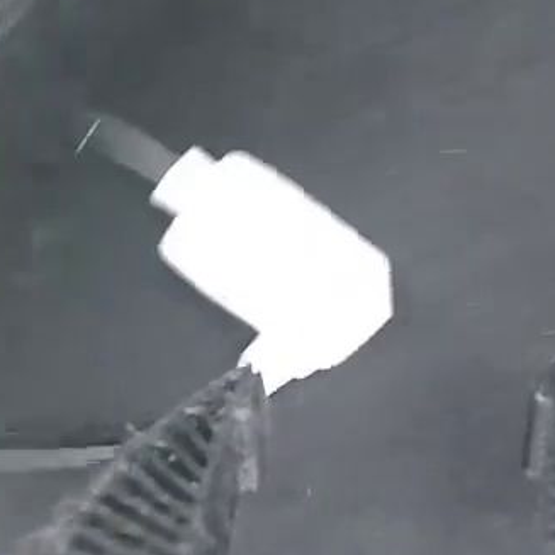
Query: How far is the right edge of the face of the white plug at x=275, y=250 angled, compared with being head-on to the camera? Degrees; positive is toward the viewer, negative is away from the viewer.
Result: -1
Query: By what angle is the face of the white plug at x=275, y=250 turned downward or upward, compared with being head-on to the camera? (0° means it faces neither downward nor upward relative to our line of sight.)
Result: Down by 17 deg
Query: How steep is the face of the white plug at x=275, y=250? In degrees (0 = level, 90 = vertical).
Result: 2 deg
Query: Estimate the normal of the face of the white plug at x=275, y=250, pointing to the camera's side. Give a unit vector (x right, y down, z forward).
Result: x=0.03, y=0.33, z=-0.94
